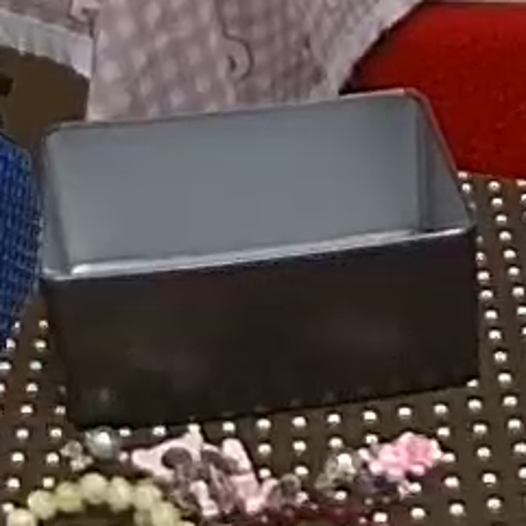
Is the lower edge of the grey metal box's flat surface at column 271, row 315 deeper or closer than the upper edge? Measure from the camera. deeper
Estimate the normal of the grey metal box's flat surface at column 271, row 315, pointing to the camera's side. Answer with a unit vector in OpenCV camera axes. (0.09, 0.60, -0.80)
